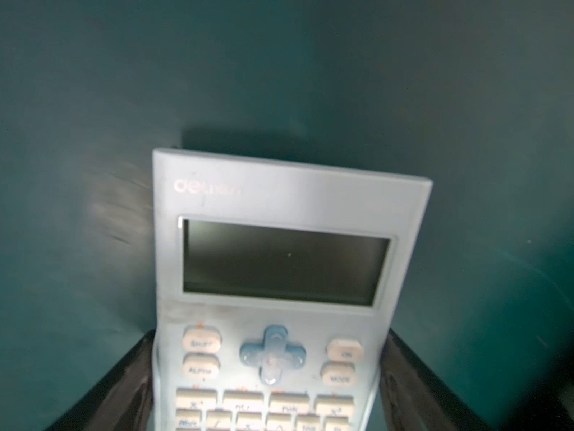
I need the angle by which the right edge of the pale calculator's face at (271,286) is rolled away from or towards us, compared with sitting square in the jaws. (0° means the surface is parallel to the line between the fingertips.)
Away by 2 degrees.
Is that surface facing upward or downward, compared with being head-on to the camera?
Down.
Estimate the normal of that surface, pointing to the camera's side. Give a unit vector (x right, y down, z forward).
(0.14, 0.27, -0.95)
